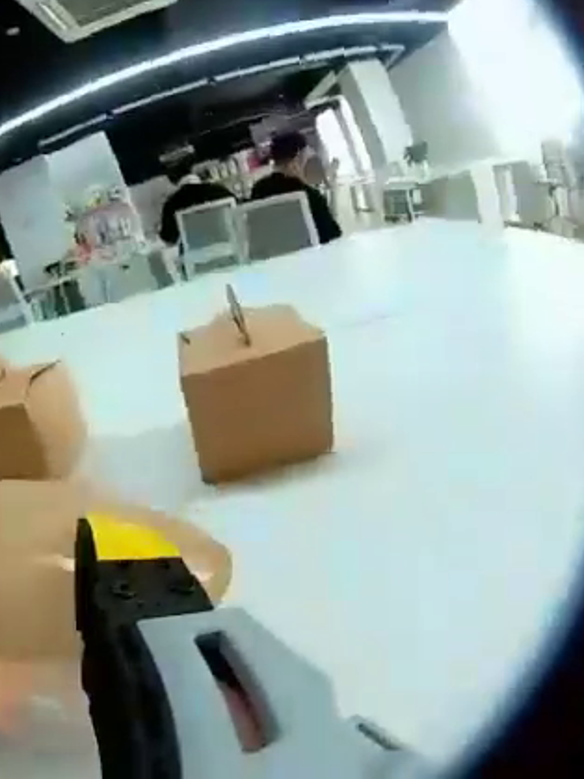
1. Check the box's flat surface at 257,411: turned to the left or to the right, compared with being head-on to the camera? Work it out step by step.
Normal (right, down, forward): (0.28, 0.42, -0.86)
Result: right
